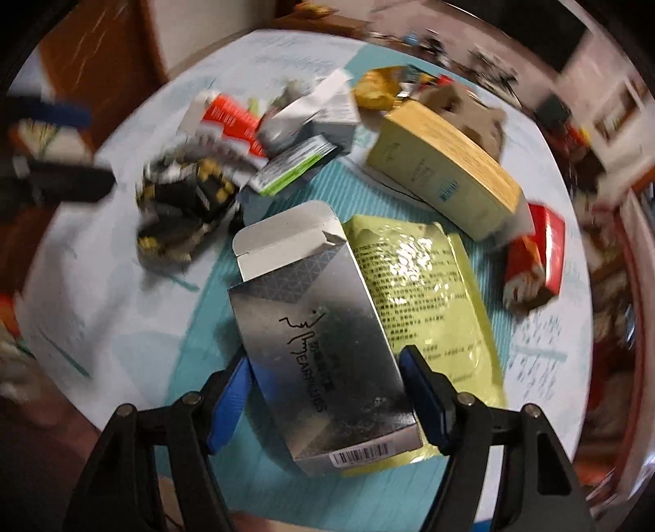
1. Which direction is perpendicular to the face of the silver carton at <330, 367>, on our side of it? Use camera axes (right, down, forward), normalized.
[-0.10, -0.19, -0.98]
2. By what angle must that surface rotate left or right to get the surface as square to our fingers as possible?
turn it 6° right
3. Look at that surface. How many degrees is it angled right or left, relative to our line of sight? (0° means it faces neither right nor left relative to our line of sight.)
5° left
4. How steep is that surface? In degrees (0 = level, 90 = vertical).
15°
